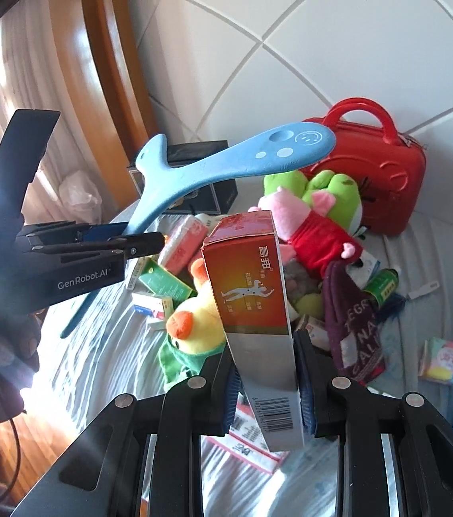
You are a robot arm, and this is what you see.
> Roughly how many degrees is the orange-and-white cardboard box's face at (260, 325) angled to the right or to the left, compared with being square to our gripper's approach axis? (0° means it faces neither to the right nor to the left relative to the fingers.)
0 degrees
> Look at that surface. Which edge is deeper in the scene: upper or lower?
lower
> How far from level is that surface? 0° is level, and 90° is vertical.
61 degrees
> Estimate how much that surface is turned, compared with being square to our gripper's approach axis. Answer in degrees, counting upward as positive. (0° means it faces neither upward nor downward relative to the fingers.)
-9
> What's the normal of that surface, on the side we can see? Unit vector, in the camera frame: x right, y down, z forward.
[-0.16, 0.36, -0.92]
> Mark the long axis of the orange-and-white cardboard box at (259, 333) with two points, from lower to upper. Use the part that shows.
(284, 451) and (238, 214)
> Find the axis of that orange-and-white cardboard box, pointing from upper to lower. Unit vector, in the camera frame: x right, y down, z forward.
[0.19, 0.92, 0.33]
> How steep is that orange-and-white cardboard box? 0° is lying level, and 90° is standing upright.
61 degrees
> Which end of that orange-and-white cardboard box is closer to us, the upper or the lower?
upper
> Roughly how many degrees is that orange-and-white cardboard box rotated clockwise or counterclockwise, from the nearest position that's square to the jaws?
8 degrees CCW
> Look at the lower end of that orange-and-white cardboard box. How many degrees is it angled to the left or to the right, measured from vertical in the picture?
11 degrees right
